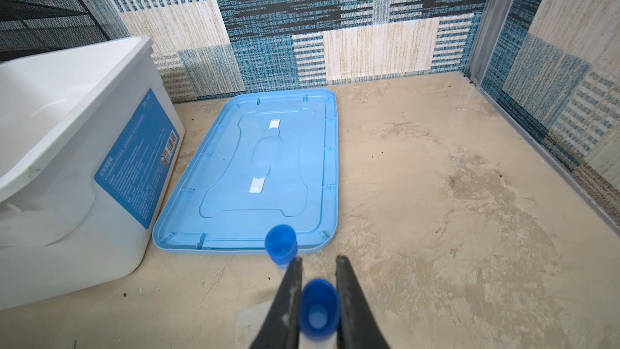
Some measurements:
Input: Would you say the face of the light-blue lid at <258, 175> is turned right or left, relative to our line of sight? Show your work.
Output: Normal (right, down, forward): [-0.13, -0.64, -0.76]
Result: Left
